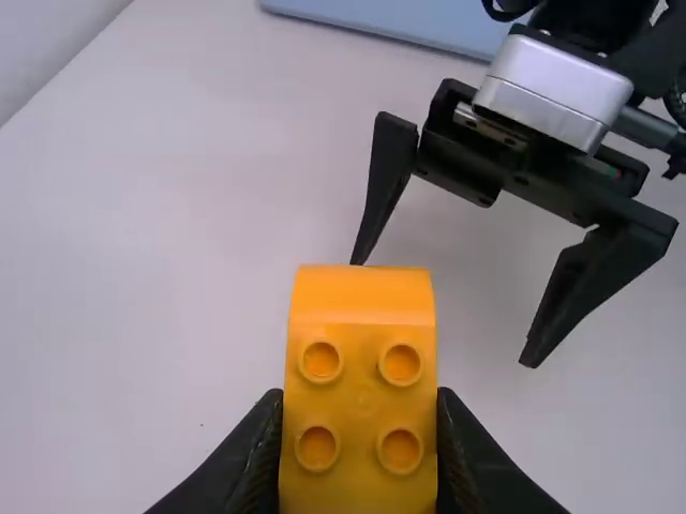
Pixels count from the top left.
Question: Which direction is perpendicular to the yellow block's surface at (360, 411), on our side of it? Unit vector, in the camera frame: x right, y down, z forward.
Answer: [-0.08, -0.22, -0.97]

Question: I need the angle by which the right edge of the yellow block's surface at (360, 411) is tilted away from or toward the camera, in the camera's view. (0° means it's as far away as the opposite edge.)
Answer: Toward the camera by 2 deg

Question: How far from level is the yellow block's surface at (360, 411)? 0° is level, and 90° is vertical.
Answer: 15 deg

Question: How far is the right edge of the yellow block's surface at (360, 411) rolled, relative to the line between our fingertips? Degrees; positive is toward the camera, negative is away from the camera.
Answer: 3

